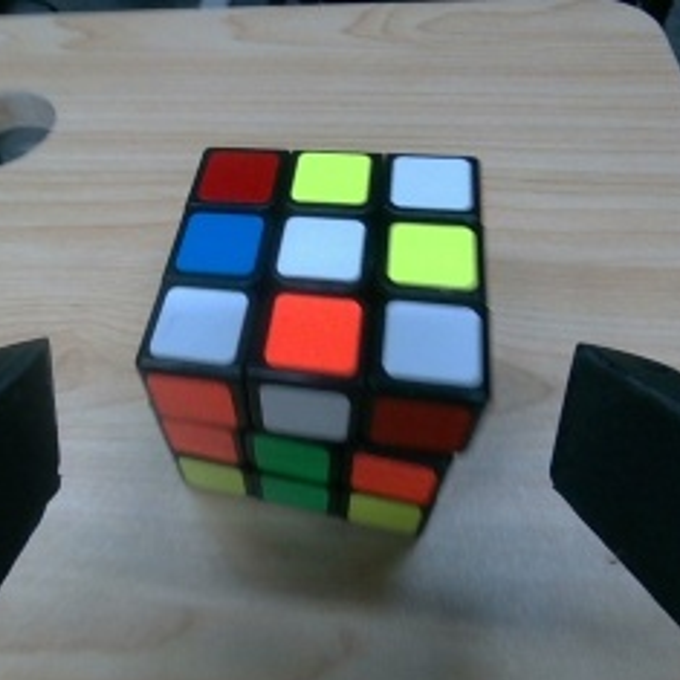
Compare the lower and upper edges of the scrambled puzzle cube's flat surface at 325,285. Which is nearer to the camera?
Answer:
Lower
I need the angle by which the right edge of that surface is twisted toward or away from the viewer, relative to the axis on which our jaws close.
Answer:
6 degrees toward
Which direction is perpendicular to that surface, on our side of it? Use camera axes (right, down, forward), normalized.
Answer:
(0.03, -0.57, -0.82)
